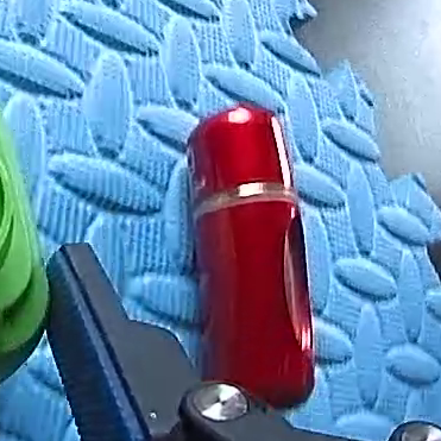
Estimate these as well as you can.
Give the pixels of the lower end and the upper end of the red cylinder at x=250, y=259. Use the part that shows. x=256, y=413 and x=233, y=106
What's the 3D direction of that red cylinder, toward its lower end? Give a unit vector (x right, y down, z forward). [0.10, 0.96, -0.24]
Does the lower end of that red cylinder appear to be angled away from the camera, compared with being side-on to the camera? no
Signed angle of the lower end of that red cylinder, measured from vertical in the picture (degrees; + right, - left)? 4
